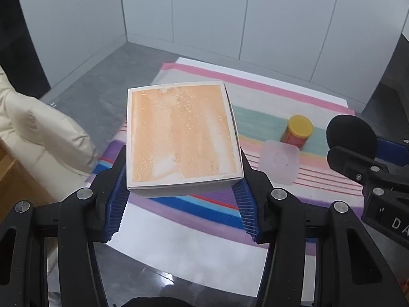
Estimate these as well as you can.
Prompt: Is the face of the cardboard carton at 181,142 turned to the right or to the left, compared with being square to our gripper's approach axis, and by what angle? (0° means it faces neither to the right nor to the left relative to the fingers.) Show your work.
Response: Normal (right, down, forward): (0.12, -0.25, -0.96)
Fingers: (-0.11, -0.50, 0.86)
Result: 0 degrees.

